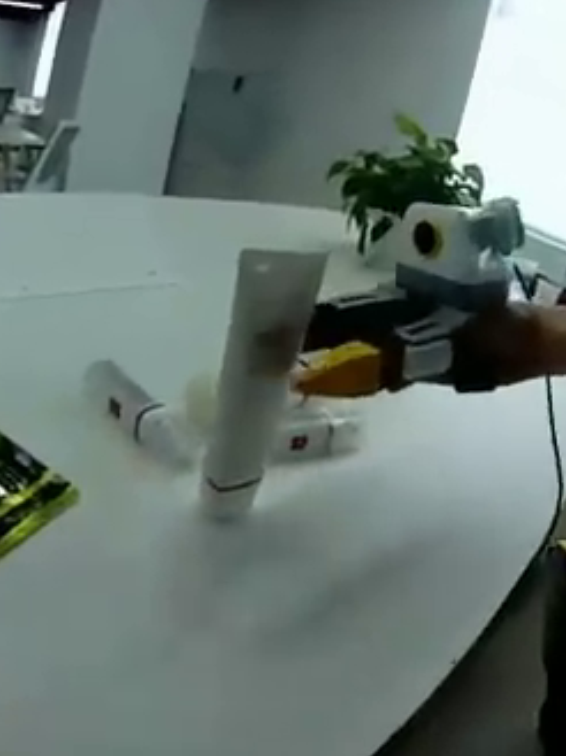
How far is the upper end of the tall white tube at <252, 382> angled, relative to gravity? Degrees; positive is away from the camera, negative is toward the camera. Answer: 0
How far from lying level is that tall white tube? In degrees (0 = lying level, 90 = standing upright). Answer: 88°.
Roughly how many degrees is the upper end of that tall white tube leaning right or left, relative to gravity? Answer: 2° left.
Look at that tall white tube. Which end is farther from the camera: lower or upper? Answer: Lower.
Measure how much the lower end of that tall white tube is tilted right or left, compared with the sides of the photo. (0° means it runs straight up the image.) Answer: 13° left.
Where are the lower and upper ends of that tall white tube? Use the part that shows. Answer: <221, 520> and <283, 245>
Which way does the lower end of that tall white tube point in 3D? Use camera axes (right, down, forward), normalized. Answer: x=-0.22, y=0.86, z=0.47
